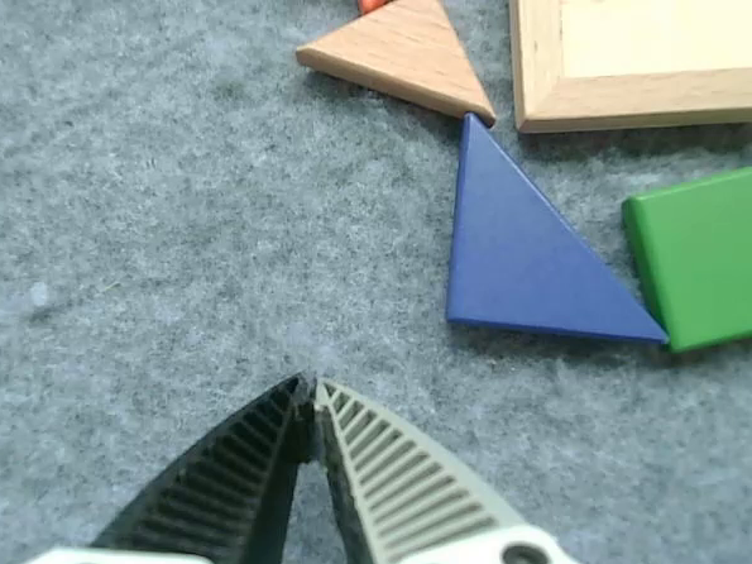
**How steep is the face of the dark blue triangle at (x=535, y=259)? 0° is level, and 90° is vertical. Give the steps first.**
Normal (right, down, forward): x=-0.02, y=-0.13, z=-0.99
Up: x=-0.01, y=-0.11, z=-0.99
Result: 1 degree

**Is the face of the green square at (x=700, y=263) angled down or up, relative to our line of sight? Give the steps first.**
Normal (right, down, forward): x=-0.07, y=-0.11, z=-0.99
Result: up

